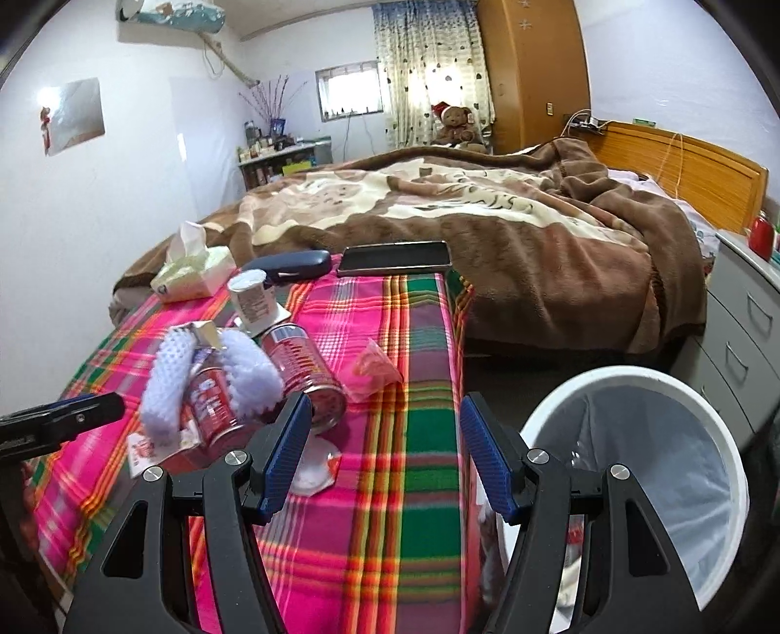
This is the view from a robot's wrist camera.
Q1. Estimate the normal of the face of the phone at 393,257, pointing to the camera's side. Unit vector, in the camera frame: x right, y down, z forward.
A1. [-0.10, -0.75, -0.66]

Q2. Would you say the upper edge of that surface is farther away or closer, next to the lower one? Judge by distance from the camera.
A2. farther away

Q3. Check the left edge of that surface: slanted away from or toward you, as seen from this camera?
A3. away

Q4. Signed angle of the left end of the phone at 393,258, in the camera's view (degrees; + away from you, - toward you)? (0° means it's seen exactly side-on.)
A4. 6

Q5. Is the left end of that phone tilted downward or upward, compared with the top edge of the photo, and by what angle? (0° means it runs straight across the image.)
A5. 3 degrees down

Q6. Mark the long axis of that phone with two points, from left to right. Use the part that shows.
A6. 336,262 and 451,256

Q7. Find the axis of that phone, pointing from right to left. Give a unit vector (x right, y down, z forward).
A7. [-0.99, 0.02, 0.13]

